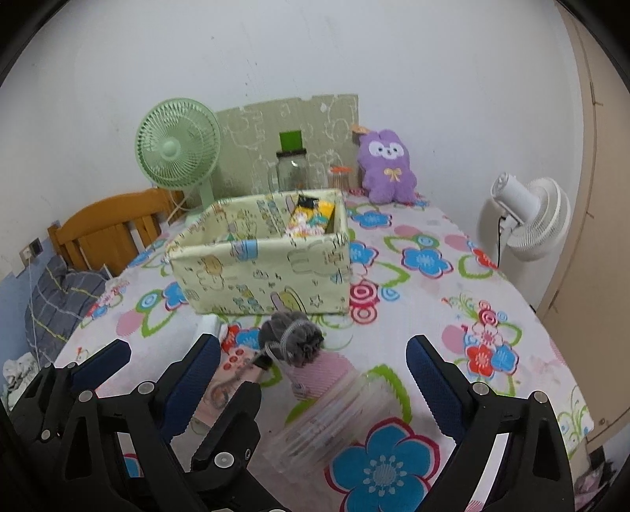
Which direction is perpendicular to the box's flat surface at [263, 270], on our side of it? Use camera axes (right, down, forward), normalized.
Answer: x=-0.02, y=0.53, z=-0.85
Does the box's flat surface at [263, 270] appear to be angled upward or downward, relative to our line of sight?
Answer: Down
